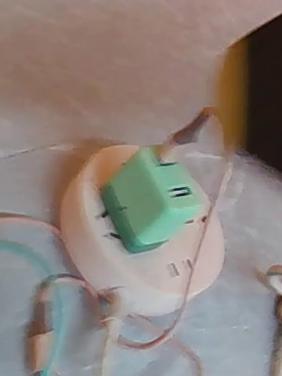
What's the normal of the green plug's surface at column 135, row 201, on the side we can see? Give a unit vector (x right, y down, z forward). [-0.72, 0.13, -0.68]
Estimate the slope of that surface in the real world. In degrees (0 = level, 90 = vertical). 87°
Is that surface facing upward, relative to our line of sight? no
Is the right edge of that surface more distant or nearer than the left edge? nearer
